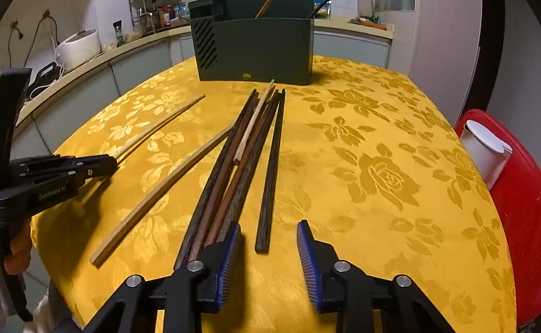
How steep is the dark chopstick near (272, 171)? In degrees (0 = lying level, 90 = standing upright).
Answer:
0 deg
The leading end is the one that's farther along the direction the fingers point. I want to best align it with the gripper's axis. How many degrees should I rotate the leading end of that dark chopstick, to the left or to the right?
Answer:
turn it to the left by 7 deg
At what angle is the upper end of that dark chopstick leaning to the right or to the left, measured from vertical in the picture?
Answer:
to the right by 8 deg
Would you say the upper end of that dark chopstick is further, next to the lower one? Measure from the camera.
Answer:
yes
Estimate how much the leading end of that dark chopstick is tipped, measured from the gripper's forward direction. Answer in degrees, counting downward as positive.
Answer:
-30
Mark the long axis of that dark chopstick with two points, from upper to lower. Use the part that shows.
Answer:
(283, 89) and (260, 253)
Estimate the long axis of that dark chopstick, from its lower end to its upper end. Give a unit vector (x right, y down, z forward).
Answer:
[0.10, -0.67, 0.74]
